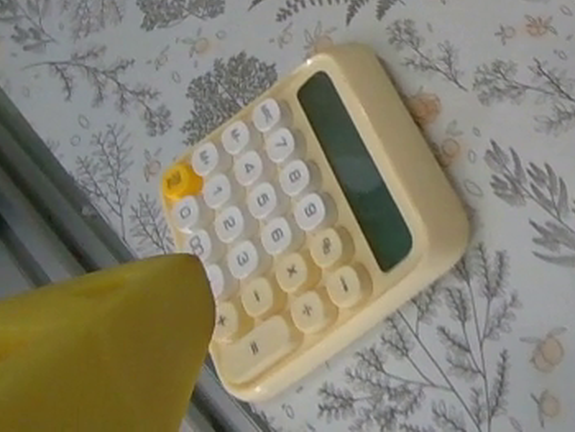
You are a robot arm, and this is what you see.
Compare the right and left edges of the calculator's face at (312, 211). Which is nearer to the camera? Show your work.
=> Normal (right, down, forward): (-0.55, -0.14, -0.82)
Result: the right edge
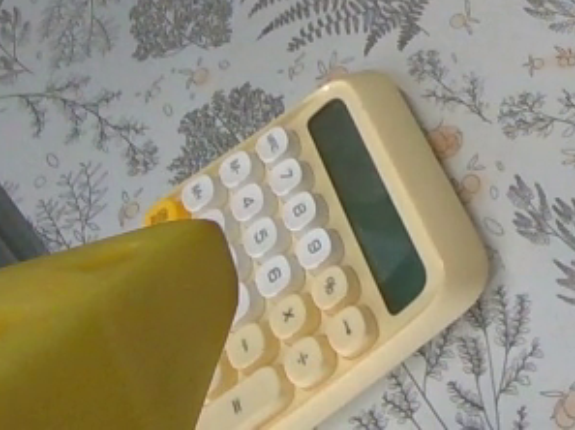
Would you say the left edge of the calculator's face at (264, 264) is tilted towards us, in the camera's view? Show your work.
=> Normal (right, down, forward): (-0.46, -0.33, -0.82)
Result: no
